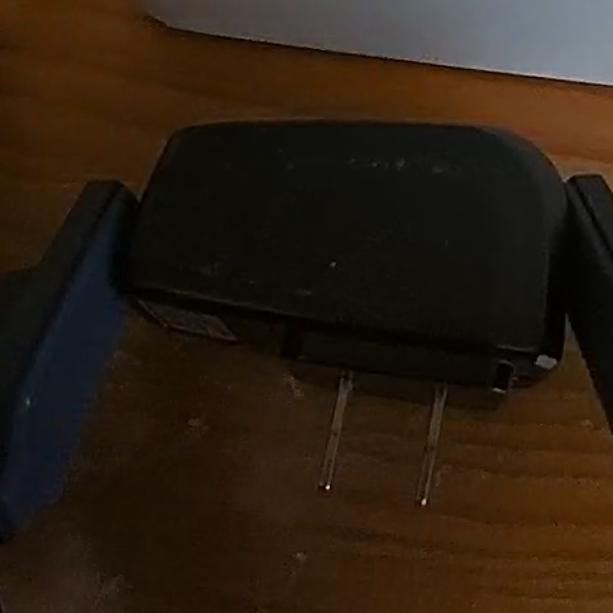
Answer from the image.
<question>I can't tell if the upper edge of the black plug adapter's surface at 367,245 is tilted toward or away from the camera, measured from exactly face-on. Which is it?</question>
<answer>Away.</answer>
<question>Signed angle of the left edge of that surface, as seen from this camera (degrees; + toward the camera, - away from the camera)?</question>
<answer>-2</answer>
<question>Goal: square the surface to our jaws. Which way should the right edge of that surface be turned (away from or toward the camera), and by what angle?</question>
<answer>Turn it away from the camera by 3 deg.</answer>
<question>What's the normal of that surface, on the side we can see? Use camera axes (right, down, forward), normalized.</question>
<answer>(-0.09, -0.32, -0.94)</answer>
